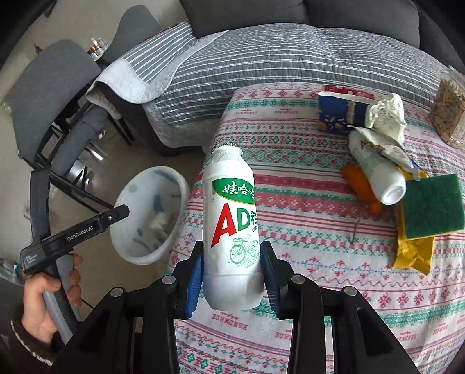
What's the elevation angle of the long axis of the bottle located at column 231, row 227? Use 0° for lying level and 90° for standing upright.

7 deg

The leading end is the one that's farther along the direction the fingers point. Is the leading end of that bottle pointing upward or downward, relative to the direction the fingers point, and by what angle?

55 deg up

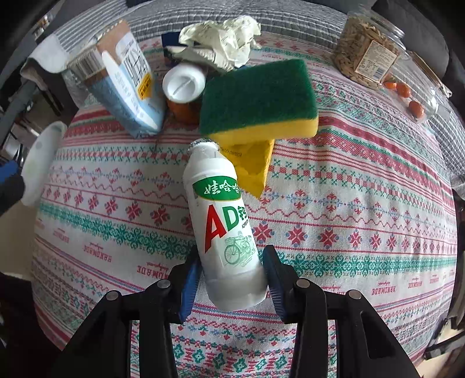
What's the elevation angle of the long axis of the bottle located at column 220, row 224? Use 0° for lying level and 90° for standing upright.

1 deg

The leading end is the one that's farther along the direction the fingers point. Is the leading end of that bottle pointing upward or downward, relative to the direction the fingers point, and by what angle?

59 deg up

